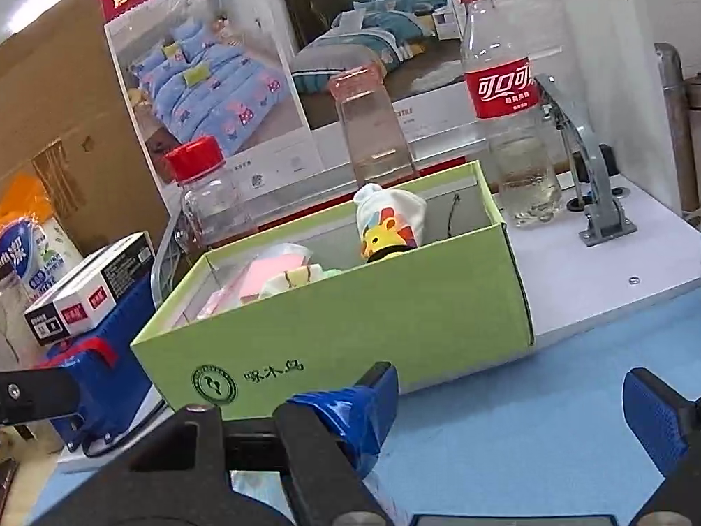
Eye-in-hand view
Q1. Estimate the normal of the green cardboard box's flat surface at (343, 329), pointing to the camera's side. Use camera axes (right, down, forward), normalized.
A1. (-0.13, 0.42, -0.90)

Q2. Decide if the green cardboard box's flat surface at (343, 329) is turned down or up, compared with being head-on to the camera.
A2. down

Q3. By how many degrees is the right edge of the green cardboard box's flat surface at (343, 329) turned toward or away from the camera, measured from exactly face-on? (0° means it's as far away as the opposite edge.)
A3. toward by 9°

